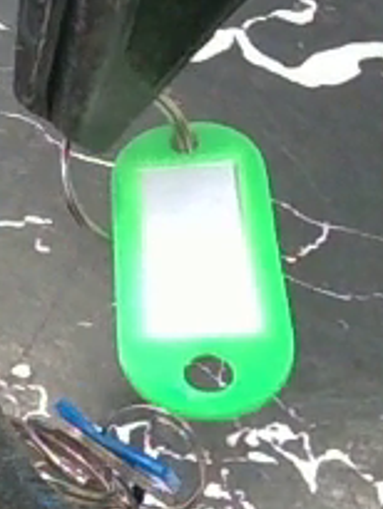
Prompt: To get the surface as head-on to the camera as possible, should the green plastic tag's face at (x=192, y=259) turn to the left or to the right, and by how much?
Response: Turn it 2° left

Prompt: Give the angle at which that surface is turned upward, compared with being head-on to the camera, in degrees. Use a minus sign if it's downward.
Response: 29

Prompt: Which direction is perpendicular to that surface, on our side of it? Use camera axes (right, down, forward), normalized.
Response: [0.03, -0.49, -0.87]

